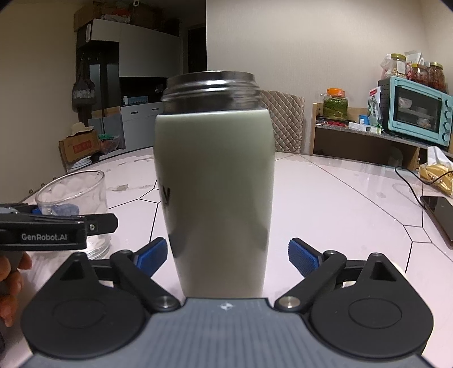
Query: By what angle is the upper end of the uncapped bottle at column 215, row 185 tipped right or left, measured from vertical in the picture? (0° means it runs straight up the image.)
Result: 4 deg left
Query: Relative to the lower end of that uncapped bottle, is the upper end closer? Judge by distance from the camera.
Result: Yes
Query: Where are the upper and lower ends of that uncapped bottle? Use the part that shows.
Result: column 209, row 71 and column 224, row 300
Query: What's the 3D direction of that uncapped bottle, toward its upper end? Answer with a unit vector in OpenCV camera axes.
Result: (-0.05, -0.97, -0.26)
